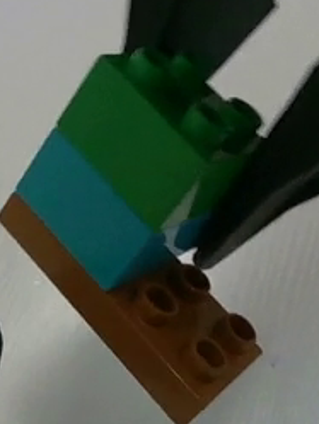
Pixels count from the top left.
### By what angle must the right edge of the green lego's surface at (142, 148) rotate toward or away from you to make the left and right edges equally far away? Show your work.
Normal (right, down, forward): [-0.48, 0.20, -0.85]
Result: turn it 31 degrees away from me

